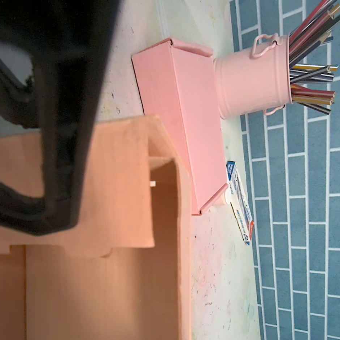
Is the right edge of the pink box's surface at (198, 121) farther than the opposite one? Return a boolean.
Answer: True
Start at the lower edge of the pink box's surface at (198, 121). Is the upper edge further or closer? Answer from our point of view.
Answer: Further
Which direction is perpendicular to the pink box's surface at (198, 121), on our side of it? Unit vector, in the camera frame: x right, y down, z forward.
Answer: [0.85, -0.10, -0.52]
